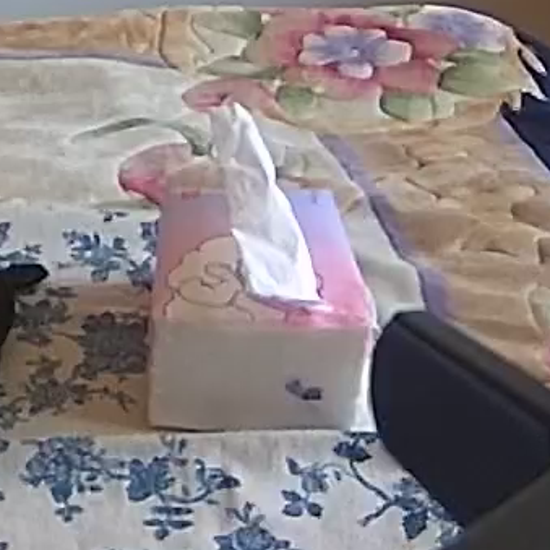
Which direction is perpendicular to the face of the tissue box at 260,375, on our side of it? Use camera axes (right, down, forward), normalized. (0.09, 0.31, -0.95)
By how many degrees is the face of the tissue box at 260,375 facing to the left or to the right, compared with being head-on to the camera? to the right by 5°
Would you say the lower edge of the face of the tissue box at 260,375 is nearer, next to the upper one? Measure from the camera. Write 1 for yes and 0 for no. 0
